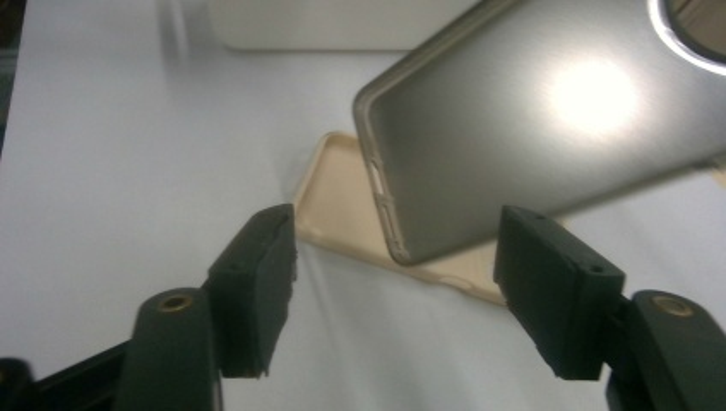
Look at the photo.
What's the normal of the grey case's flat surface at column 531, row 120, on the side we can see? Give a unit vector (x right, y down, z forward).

[-0.42, 0.04, -0.91]

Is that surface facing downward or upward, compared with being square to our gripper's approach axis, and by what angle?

15° upward

